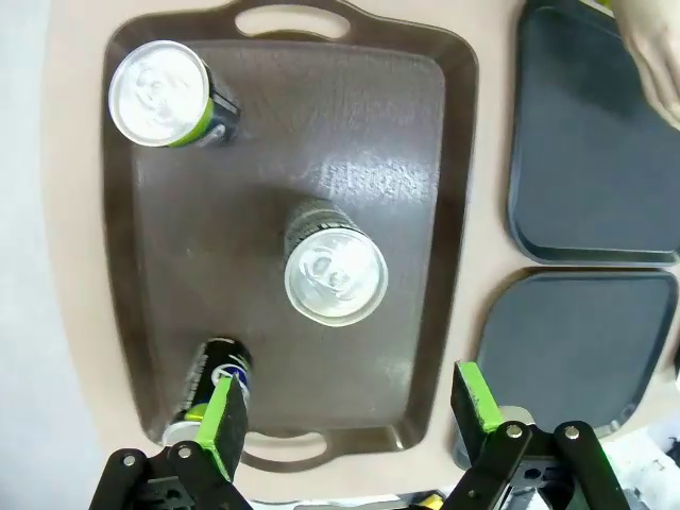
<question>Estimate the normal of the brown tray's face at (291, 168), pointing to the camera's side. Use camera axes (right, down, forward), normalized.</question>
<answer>(0.12, 0.28, -0.95)</answer>
